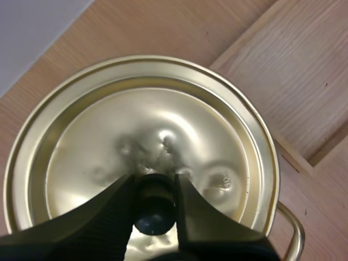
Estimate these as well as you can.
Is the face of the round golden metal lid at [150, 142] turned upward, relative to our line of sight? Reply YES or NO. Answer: NO
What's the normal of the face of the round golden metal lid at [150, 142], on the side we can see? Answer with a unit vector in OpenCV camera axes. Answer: [0.03, 0.16, -0.99]
